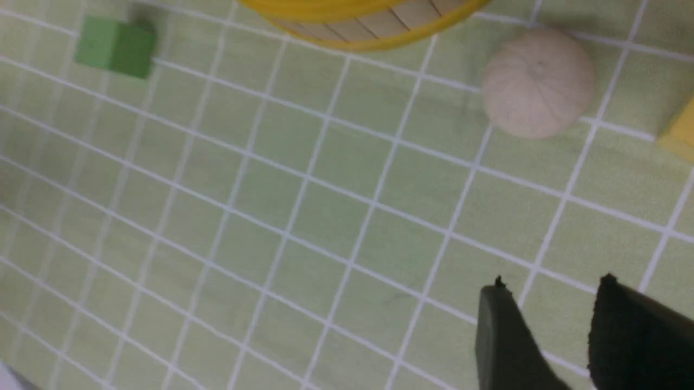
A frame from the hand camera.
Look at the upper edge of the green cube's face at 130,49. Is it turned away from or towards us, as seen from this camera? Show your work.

Normal (right, down, forward): (0.86, 0.36, -0.37)
Result: Towards us

